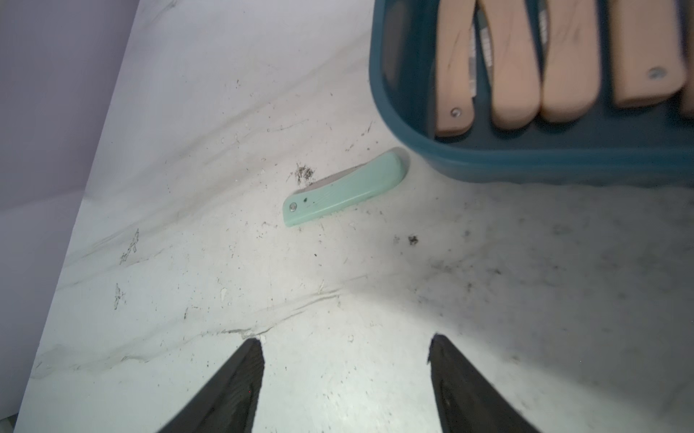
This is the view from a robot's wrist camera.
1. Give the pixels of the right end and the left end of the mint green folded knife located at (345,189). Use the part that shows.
(410,162) and (281,215)
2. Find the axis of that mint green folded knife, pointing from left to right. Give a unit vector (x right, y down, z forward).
x=0.89, y=-0.31, z=-0.33
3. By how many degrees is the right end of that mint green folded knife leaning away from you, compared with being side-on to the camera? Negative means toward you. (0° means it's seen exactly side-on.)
-19
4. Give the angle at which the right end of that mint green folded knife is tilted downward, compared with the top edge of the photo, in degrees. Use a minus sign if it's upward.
-22
